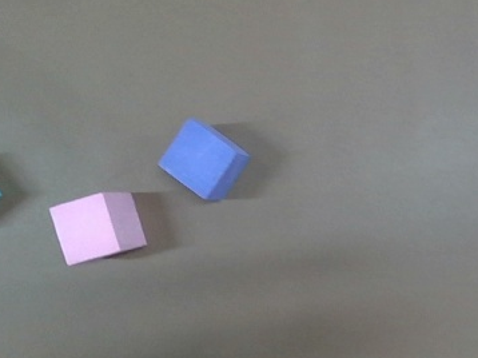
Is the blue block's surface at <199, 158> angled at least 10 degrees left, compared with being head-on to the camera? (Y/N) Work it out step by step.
Normal (right, down, forward): [-0.29, 0.03, -0.96]
Result: Y
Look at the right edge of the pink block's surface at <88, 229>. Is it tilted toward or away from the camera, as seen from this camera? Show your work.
Normal (right, down, forward): [-0.30, -0.01, -0.95]
Result: Toward.
